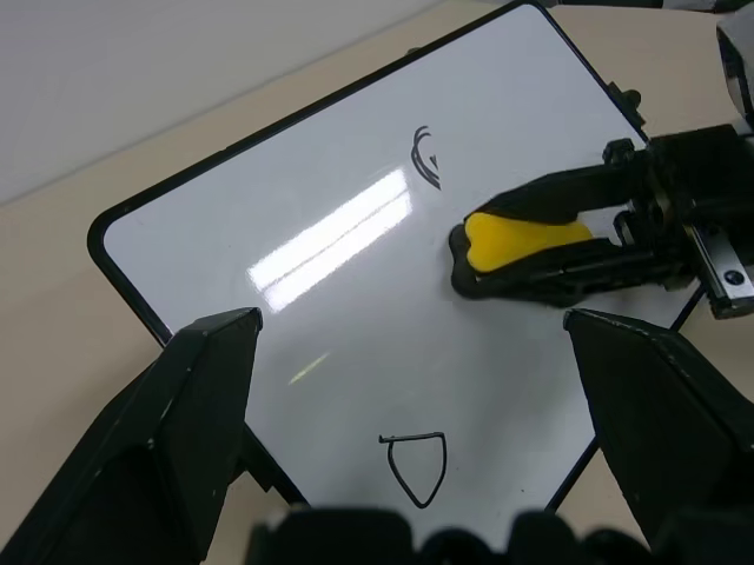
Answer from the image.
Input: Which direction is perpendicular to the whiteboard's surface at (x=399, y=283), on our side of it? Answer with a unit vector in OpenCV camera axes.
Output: (0.34, -0.27, -0.90)
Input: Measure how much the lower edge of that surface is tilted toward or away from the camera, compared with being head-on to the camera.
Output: 17° toward the camera
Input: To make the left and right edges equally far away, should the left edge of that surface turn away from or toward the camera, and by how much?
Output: Turn it 24° away from the camera
